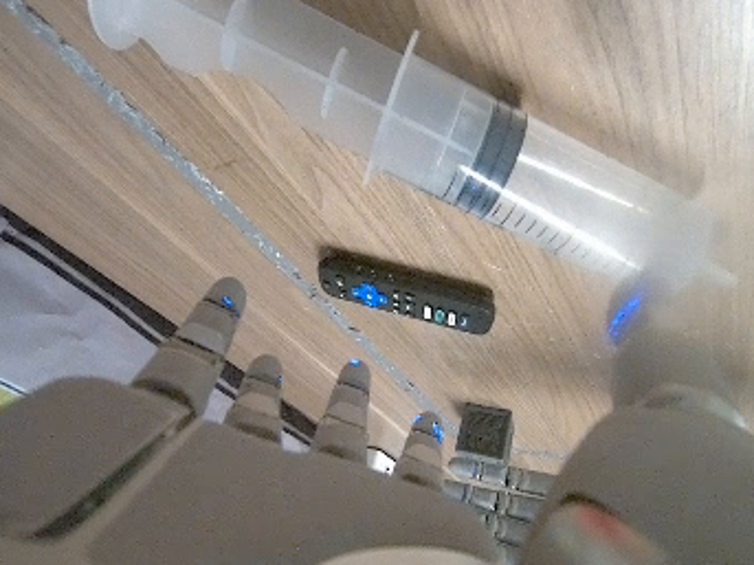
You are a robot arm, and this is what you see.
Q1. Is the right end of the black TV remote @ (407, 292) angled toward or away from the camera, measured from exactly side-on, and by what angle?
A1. toward by 8 degrees

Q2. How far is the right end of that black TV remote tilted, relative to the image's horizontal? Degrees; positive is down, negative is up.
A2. 15

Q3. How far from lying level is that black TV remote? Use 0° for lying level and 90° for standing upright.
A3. 1 degree

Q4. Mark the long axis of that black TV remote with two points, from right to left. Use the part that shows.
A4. (494, 316) and (318, 268)

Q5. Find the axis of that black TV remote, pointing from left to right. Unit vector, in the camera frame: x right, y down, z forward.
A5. x=0.95, y=0.23, z=-0.21

